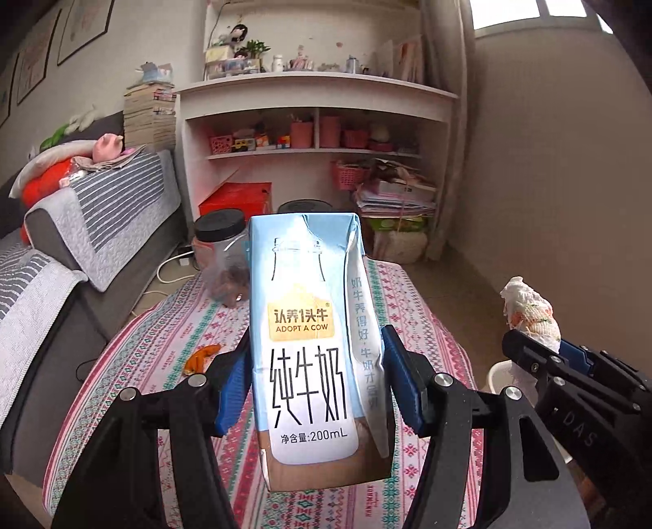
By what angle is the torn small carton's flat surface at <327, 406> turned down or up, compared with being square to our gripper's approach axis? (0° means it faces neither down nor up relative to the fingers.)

42° up

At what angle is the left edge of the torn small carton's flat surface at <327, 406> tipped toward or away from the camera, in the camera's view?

7° toward

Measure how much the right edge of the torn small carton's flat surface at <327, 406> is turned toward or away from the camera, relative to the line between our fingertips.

5° away

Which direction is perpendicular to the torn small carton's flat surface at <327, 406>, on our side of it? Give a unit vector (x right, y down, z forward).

(0.12, -0.47, -0.88)

